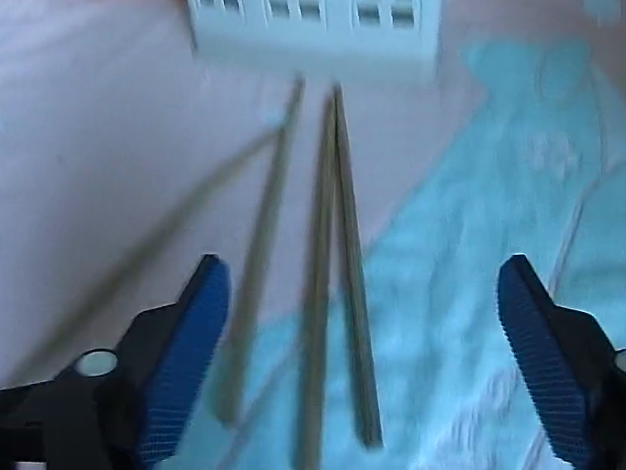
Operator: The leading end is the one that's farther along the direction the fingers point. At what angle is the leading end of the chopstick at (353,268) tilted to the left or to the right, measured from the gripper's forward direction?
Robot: left by 5 degrees
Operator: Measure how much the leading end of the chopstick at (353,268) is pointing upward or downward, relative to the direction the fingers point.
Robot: up by 25 degrees
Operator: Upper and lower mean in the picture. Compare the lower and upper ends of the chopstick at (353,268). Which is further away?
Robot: upper
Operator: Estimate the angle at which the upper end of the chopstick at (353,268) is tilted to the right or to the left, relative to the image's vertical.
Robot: left by 5 degrees
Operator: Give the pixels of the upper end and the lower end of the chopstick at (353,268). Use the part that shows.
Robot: (337,86) and (370,448)
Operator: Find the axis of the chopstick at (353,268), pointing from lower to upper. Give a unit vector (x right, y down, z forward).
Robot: x=-0.02, y=-0.78, z=0.63
